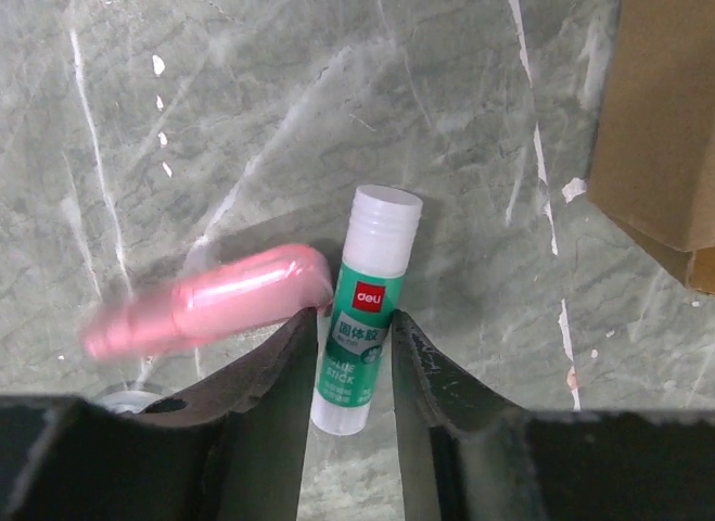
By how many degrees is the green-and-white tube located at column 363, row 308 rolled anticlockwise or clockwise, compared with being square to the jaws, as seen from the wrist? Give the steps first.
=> Ends: upper column 391, row 188; lower column 333, row 434
Axis, lower to upper (right, down, forward): x=0.20, y=-0.91, z=-0.35
Fingers: x=0.03, y=-0.77, z=0.64
Result: Clockwise by 13 deg.
